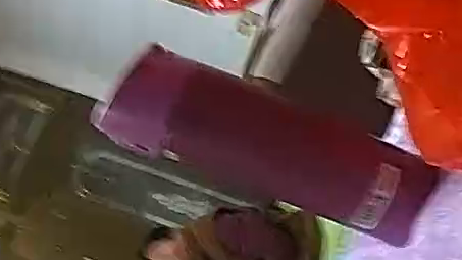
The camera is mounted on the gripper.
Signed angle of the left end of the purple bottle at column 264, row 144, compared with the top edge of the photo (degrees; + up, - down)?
22
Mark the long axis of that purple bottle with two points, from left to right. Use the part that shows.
column 106, row 82 and column 422, row 212
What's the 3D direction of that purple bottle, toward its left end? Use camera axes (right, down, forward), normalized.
[-0.92, -0.39, 0.04]
